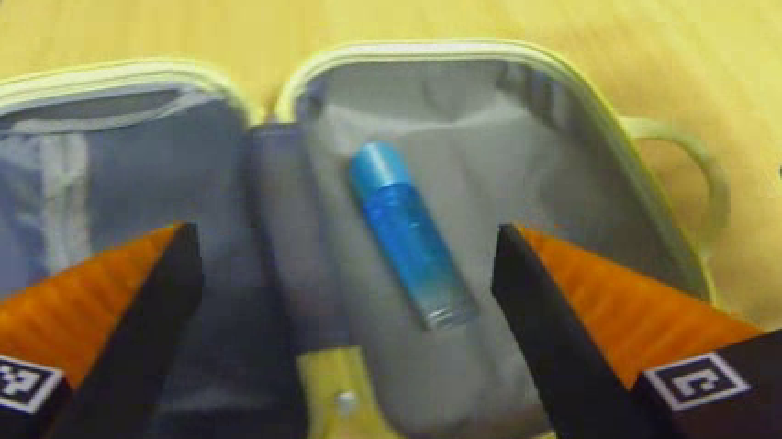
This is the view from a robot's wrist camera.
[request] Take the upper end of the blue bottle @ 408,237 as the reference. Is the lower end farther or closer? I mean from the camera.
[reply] Closer.
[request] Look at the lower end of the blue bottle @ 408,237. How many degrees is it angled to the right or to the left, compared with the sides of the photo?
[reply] 27 deg right.
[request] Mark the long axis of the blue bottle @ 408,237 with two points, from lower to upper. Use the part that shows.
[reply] 454,327 and 363,146
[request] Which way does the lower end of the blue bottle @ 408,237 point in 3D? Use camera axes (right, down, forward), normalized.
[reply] (0.38, 0.89, -0.26)
